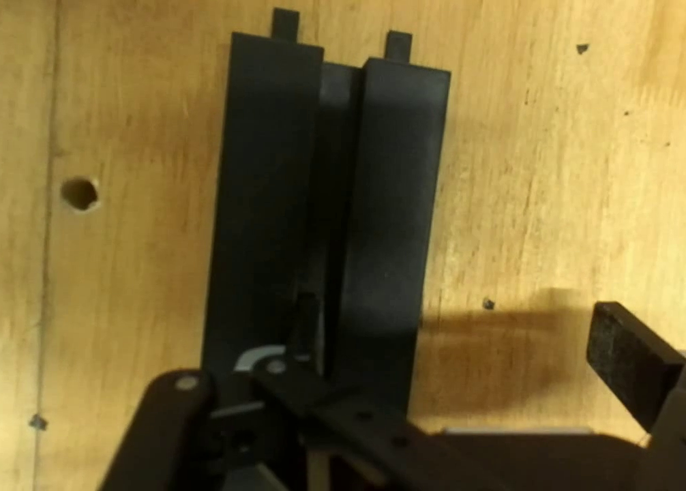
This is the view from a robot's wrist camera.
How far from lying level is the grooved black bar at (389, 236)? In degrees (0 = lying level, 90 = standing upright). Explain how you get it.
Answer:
Ends: lower (366, 405); upper (413, 63)
Axis, upper to lower (right, down, forward): x=-0.13, y=0.99, z=0.06
Up: x=0.14, y=0.09, z=-0.99
Result: 1°
